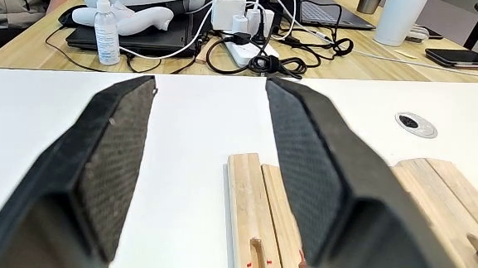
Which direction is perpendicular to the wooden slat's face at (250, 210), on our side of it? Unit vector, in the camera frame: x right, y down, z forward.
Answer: (0.11, -0.70, -0.71)
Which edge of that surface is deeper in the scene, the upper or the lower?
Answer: upper
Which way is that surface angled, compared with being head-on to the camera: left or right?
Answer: right
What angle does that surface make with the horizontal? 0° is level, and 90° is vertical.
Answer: 3°
